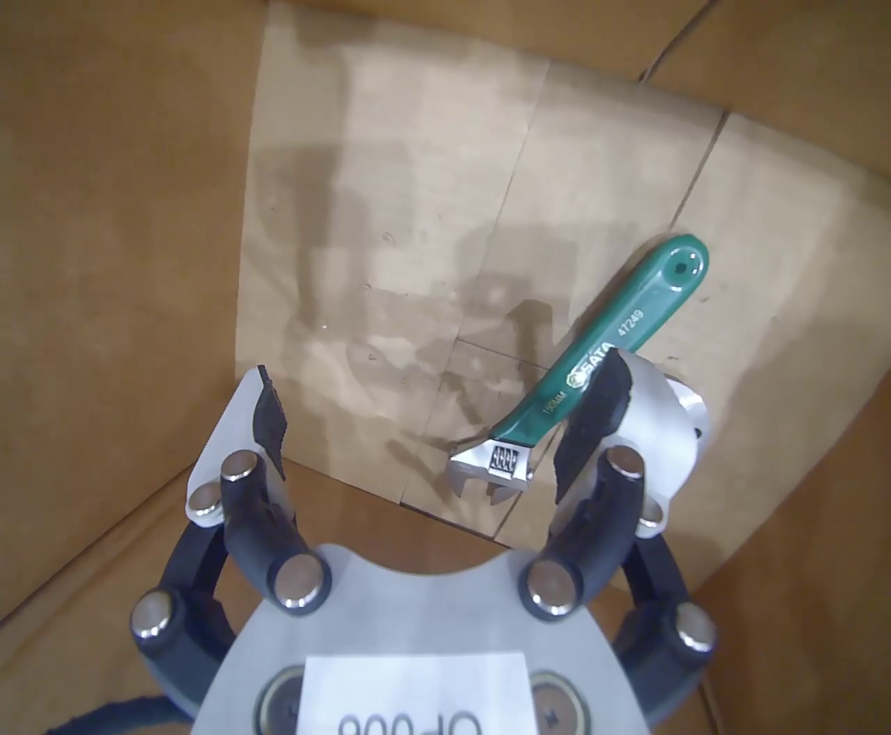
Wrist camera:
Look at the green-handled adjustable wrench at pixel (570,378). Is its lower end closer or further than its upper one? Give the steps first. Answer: Ends: lower (461,499); upper (694,236)
Axis, upper to lower (right, down, forward): [-0.49, 0.74, 0.47]
Result: further
